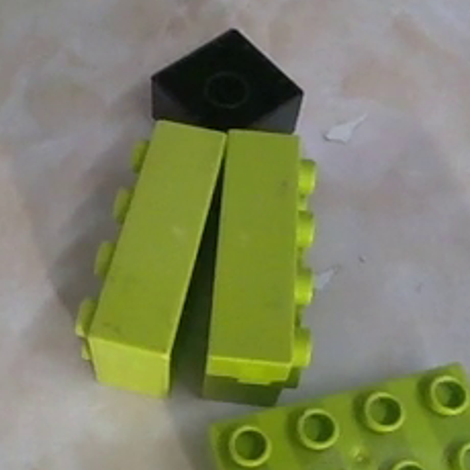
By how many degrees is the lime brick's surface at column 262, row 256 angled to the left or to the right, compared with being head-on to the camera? 8° right
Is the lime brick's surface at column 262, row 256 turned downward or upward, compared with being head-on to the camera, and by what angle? 27° up
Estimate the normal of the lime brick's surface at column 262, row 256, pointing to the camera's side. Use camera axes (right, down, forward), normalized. (0.09, -0.48, -0.87)
